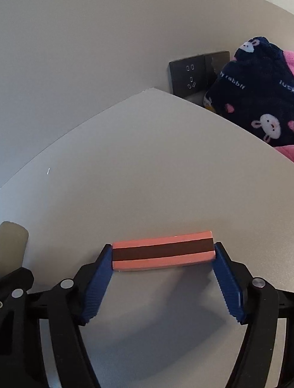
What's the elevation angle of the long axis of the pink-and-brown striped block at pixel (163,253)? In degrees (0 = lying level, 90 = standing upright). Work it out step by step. Ends: right (214,244); left (111,259)
Axis, left to right (right, down, forward): x=0.97, y=-0.17, z=-0.15
Up: x=-0.22, y=-0.55, z=-0.81
Result: 1°.
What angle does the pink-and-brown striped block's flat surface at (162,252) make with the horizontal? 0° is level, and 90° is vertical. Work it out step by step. Normal (right, down, forward): x=-0.22, y=-0.50, z=-0.84
Up: x=-0.22, y=-0.55, z=-0.81
Result: 3°.
